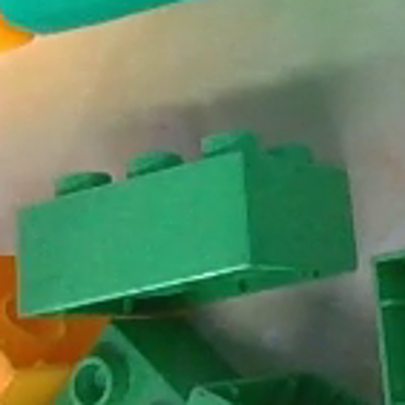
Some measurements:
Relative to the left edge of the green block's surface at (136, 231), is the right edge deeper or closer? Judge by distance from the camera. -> closer
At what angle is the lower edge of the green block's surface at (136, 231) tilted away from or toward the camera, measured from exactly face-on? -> 6° toward the camera
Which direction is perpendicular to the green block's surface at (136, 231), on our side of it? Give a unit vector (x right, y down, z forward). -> (-0.63, -0.10, -0.77)
